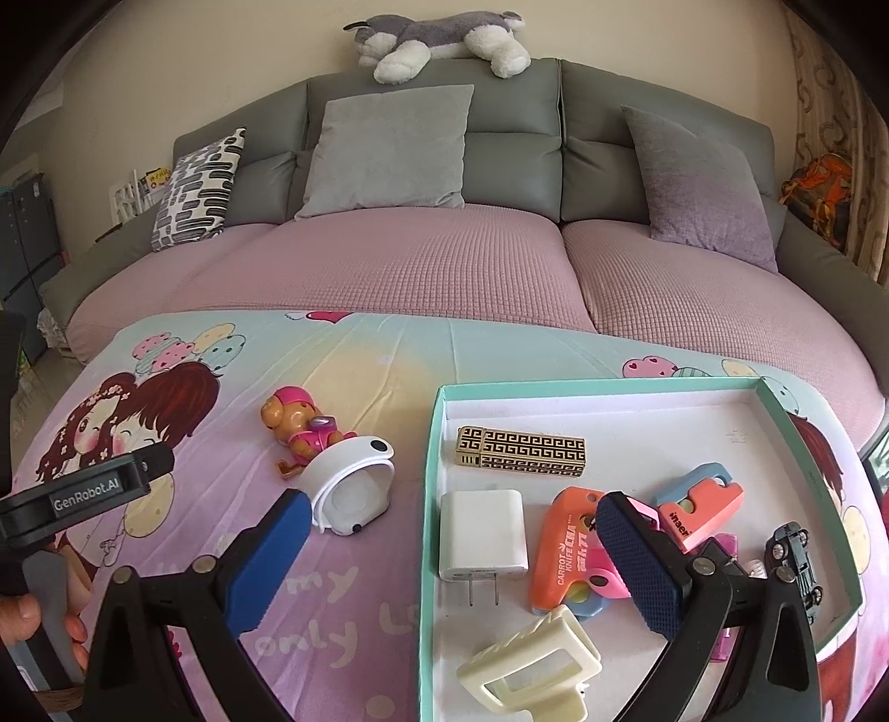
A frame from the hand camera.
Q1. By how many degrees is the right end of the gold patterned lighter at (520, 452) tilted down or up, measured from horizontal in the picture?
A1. Down by 8°

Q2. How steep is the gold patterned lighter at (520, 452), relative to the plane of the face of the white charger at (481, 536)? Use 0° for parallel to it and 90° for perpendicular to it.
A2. 1°

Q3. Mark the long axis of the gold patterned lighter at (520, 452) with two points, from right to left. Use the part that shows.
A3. (586, 460) and (455, 443)

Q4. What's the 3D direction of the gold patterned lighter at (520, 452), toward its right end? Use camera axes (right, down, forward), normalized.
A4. [0.97, 0.11, -0.21]

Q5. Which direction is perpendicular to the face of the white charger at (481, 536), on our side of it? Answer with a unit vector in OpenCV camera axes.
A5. [-0.04, -0.76, -0.65]

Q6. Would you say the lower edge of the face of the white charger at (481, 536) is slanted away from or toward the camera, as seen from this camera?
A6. Toward

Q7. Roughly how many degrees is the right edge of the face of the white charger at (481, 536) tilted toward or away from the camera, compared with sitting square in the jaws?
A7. Toward by 2°

